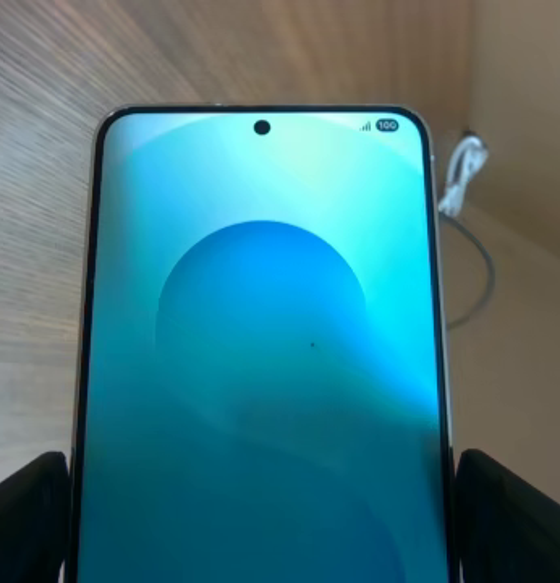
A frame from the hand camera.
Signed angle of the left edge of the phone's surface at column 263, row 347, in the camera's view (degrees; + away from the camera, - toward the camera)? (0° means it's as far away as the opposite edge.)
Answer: -1
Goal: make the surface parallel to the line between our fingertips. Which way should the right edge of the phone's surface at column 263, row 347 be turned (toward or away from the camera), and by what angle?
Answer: turn it toward the camera by 1 degree
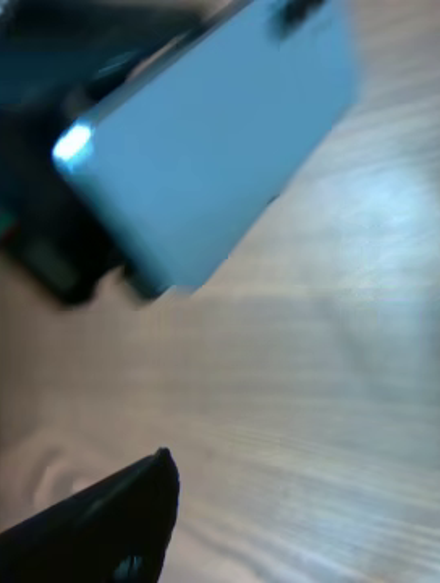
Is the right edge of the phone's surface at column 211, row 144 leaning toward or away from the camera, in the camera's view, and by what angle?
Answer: away by 44 degrees
